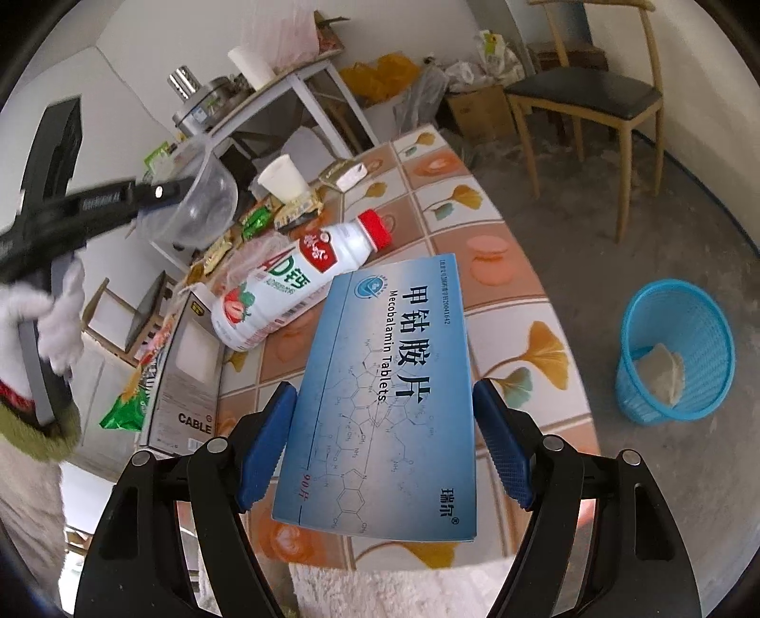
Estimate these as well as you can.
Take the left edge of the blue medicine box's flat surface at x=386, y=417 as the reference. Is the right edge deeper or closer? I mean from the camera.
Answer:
Closer.
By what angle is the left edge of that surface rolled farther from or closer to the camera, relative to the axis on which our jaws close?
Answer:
Farther from the camera by 15°.
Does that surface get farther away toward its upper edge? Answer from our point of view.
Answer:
Yep.
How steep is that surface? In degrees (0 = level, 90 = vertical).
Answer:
14°.
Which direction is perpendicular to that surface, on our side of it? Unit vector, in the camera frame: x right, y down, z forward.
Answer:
x=-0.27, y=-0.67, z=-0.69
